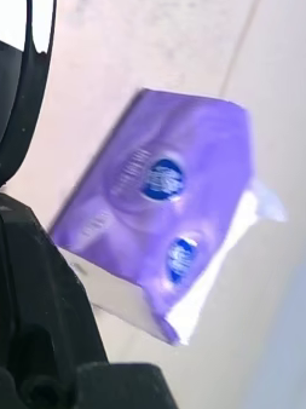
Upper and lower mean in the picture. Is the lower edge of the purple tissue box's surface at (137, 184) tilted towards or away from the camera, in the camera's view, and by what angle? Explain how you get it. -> Normal (right, down, forward): (-0.14, -0.48, -0.87)
Result: 31° towards the camera
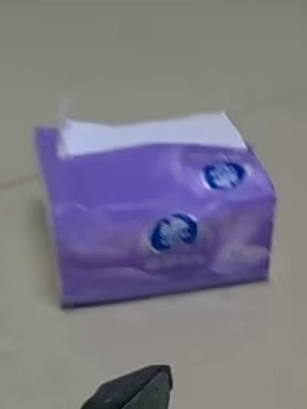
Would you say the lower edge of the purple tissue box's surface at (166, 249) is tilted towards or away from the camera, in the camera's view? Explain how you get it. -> Normal (right, down, forward): (0.21, 0.50, -0.84)
Result: away from the camera
